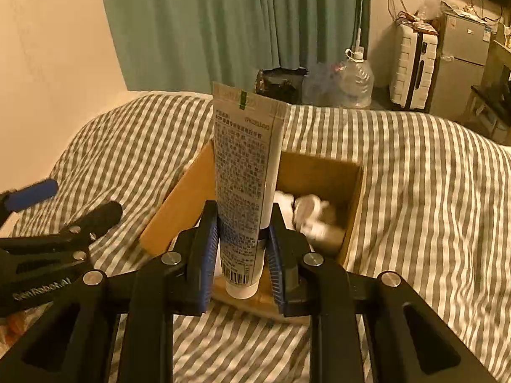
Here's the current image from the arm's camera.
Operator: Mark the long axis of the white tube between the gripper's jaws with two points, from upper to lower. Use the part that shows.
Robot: (250, 84) and (237, 299)
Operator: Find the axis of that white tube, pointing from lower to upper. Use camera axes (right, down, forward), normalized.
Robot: [0.07, -0.85, -0.53]
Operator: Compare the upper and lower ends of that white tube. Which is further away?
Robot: the lower end
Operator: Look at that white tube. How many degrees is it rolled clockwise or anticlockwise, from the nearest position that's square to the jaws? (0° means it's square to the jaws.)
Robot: 2° clockwise
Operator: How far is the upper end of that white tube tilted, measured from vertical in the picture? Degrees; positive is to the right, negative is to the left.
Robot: 3
